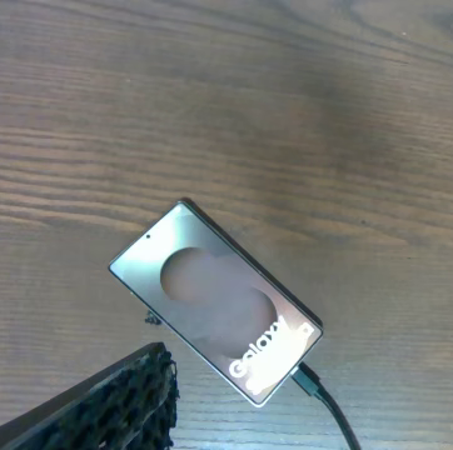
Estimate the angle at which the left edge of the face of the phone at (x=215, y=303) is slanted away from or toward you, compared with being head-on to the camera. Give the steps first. Normal (right, down, forward): [-0.15, -0.20, -0.97]
Result: 10° away from me.
